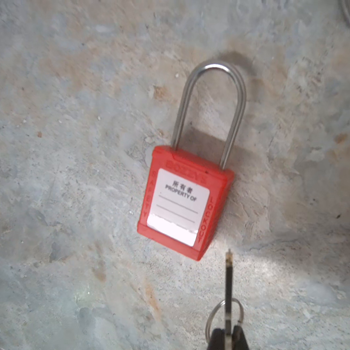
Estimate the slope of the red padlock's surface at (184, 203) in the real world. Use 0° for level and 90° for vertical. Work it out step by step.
Normal (right, down, forward): x=-0.42, y=0.15, z=-0.89
Up: x=-0.42, y=0.14, z=-0.90
Result: 0 deg.
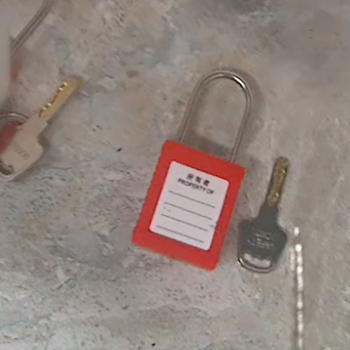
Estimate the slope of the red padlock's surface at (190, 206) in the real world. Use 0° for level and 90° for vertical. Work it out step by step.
Normal (right, down, forward): x=0.04, y=-0.17, z=-0.99
Up: x=0.04, y=-0.16, z=-0.99
Result: 0 deg.
